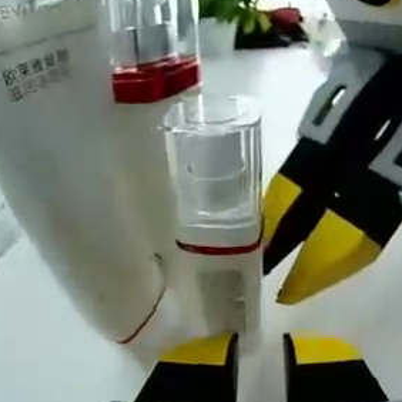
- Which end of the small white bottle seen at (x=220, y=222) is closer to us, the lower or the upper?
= Upper
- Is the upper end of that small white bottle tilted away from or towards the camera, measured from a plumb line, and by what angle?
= 5° away
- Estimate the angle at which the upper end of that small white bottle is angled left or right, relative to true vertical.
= 3° left
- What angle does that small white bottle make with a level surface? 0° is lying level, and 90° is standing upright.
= 84°
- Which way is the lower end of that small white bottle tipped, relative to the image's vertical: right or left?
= Right
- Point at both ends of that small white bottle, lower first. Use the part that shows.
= (x=240, y=349) and (x=204, y=94)
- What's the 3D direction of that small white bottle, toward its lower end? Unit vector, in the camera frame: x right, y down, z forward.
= (0.15, 0.85, 0.51)
